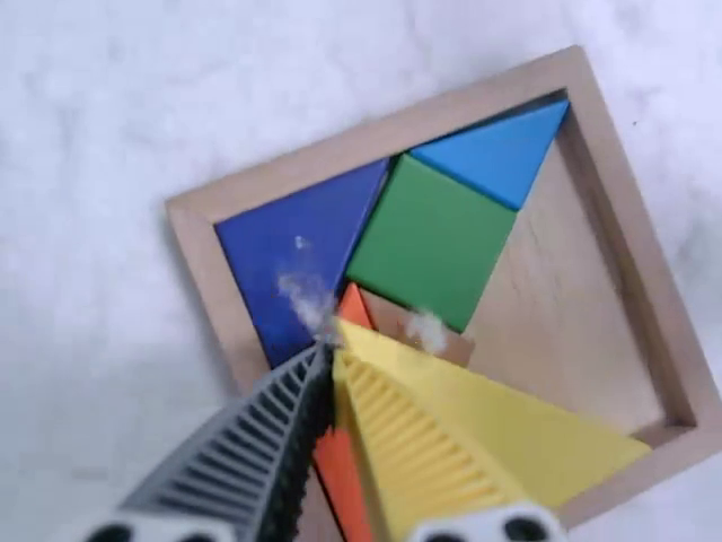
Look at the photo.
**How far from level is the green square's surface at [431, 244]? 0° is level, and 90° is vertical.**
2 degrees.

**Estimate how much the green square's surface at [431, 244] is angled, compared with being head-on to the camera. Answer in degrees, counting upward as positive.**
5

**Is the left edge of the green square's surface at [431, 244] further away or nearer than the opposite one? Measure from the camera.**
Nearer.

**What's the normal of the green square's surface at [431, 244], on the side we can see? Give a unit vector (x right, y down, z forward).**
[0.11, -0.04, -0.99]

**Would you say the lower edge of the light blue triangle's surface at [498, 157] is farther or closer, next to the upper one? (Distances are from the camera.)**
Closer.

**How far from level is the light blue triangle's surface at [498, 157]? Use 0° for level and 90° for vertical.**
2 degrees.

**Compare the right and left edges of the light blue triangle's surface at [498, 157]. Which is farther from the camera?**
The right edge.

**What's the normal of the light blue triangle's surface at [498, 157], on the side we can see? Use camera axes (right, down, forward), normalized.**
[0.13, -0.10, -0.99]

